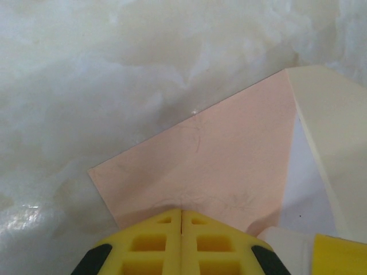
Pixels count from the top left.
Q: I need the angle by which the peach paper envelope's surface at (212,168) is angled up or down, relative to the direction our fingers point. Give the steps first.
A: Normal (right, down, forward): [0.37, -0.09, -0.93]
Fingers: [-0.01, -0.43, 0.90]
Result: up by 31 degrees
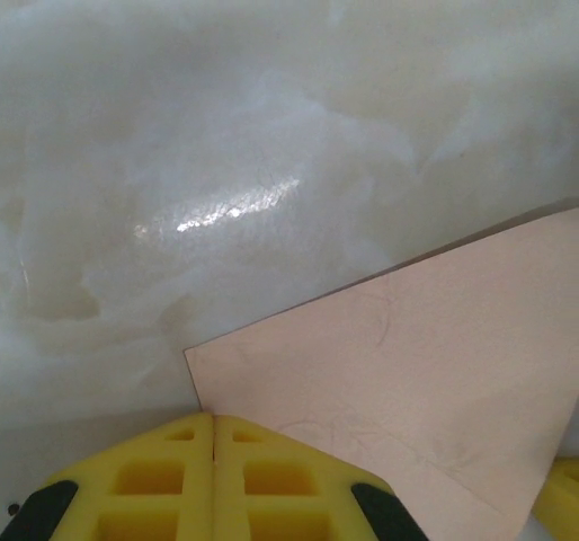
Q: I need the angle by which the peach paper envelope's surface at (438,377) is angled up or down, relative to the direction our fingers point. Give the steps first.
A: Normal (right, down, forward): [0.46, 0.11, -0.88]
Fingers: [-0.15, -0.43, 0.89]
Result: up by 19 degrees
